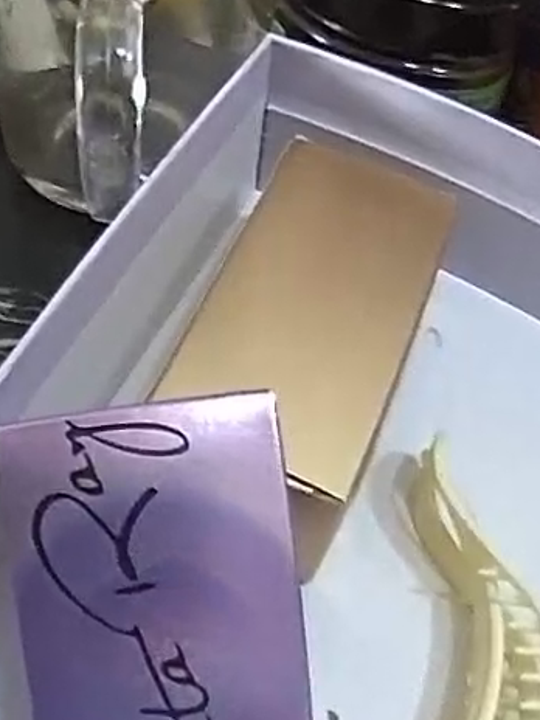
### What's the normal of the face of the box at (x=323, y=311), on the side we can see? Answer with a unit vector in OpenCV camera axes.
[0.12, -0.61, -0.78]

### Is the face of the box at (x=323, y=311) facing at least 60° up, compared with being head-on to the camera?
No.

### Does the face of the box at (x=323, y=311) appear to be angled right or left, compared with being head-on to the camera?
Right.

